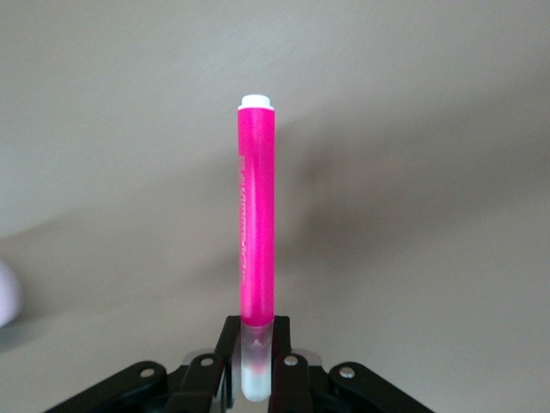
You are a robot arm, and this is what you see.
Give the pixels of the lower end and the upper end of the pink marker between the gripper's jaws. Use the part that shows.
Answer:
column 256, row 400 and column 256, row 95
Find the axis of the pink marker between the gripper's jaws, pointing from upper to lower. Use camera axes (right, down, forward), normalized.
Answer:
[-0.01, 0.98, 0.22]
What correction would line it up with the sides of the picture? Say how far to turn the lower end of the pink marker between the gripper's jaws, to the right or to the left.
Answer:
0°
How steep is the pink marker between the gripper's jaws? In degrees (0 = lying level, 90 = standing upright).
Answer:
6°
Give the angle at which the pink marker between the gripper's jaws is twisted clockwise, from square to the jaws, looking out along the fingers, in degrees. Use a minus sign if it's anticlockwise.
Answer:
2
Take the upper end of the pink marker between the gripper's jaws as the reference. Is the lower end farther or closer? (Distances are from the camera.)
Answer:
farther
